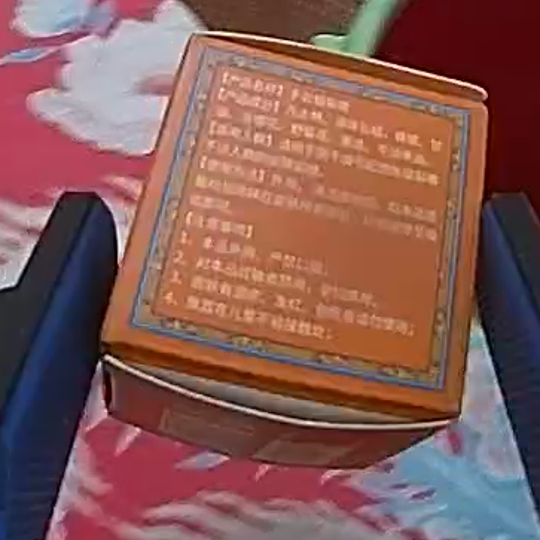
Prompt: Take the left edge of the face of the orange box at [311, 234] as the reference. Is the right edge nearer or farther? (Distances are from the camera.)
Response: farther

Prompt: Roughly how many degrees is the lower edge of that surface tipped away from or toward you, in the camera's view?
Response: toward me by 24 degrees

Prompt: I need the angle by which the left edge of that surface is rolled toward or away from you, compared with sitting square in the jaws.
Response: toward me by 8 degrees

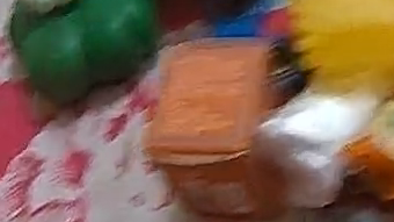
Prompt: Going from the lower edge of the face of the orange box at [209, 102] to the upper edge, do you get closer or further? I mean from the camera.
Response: further

